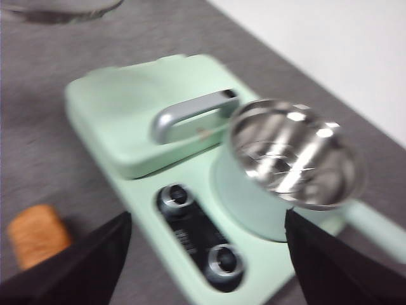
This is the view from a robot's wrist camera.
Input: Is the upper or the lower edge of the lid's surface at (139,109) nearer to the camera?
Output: lower
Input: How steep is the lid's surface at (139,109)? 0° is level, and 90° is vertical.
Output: 1 deg
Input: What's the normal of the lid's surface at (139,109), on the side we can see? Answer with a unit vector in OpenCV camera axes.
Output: (0.21, -0.65, -0.74)
